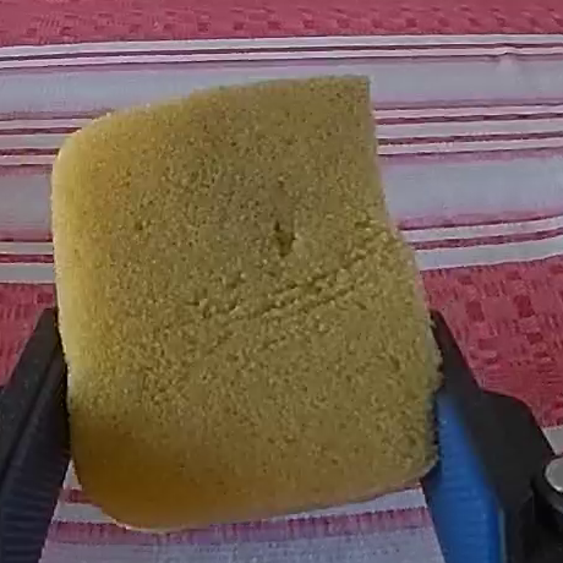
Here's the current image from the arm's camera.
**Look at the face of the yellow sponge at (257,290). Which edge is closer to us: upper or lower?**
lower

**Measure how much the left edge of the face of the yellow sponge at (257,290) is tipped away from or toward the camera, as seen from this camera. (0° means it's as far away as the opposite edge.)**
toward by 1 degree

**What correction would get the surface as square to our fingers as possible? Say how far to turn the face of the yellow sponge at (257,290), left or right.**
turn it right by 2 degrees

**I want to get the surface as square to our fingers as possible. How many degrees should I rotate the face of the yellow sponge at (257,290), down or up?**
turn it down by 43 degrees

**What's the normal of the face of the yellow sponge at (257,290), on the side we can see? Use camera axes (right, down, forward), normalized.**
[0.05, -0.29, -0.95]

